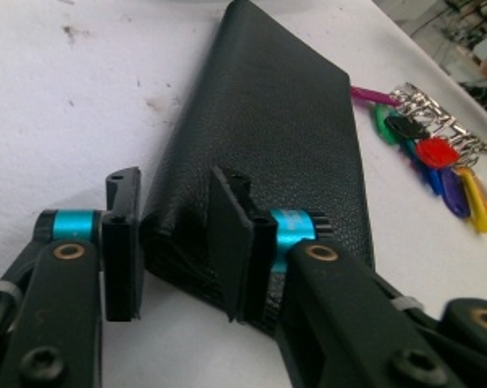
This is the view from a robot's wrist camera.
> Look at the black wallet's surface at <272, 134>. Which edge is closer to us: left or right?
the left edge
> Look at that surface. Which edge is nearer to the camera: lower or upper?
the lower edge
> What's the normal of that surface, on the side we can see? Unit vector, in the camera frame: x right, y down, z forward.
(0.61, -0.46, -0.64)
